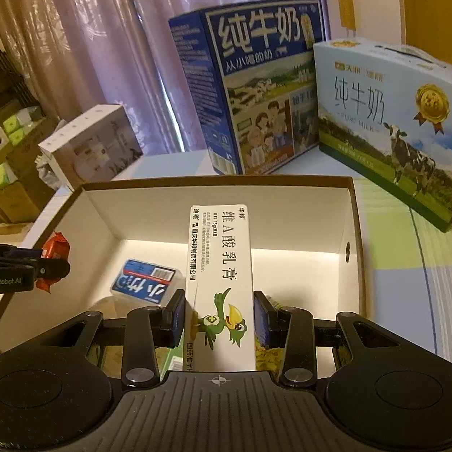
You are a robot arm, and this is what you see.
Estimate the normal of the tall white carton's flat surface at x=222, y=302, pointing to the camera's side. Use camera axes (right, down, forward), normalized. x=-0.04, y=-0.58, z=-0.82
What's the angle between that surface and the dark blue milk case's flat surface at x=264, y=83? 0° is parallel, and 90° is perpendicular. 78°
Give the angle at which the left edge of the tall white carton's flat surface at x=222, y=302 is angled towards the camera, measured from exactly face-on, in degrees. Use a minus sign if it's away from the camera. -3
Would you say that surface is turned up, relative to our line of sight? Yes
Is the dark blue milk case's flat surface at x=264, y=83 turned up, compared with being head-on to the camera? No
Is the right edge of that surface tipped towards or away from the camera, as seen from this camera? Away
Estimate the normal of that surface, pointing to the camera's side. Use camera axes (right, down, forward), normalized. x=0.55, y=0.52, z=-0.65
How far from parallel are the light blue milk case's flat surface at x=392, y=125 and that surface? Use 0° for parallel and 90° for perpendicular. 86°
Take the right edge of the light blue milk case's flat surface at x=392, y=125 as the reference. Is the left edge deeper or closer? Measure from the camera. Deeper
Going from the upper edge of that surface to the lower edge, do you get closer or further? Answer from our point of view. Further
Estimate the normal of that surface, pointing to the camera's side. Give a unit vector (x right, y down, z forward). x=-0.85, y=0.48, z=-0.23
